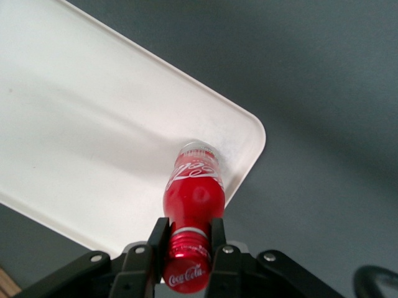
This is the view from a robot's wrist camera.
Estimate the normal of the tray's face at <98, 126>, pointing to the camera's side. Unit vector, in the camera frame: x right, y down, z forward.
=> (-0.01, 0.18, -0.98)
